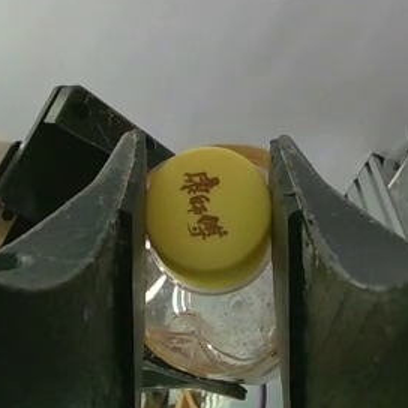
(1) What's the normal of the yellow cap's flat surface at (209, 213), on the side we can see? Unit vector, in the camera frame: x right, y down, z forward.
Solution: x=-0.08, y=-0.26, z=-0.96
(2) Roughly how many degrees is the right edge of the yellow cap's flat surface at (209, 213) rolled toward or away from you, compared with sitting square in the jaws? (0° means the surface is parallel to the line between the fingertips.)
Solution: Toward by 3°.
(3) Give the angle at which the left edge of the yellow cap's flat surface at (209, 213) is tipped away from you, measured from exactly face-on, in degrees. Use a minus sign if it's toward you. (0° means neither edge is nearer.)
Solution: 4
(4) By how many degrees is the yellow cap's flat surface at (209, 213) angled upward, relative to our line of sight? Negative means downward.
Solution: 14
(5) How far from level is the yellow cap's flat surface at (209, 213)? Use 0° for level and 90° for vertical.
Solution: 70°.
